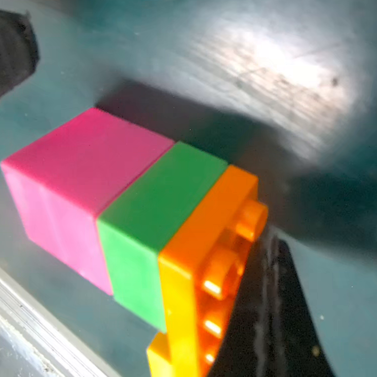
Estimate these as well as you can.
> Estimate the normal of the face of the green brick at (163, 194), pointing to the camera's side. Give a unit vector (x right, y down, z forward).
x=-0.07, y=-0.70, z=-0.71
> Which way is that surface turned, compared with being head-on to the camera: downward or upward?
Upward.
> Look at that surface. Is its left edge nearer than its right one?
No.
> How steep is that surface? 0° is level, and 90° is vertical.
89°.
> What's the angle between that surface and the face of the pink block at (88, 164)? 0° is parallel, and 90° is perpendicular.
2°.
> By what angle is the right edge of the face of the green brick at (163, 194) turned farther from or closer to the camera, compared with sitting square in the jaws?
Farther from the camera by 2°.
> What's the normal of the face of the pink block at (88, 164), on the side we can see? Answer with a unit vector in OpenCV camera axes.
x=-0.05, y=-0.68, z=-0.73
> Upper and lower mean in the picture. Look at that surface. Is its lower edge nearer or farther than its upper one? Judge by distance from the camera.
Nearer.
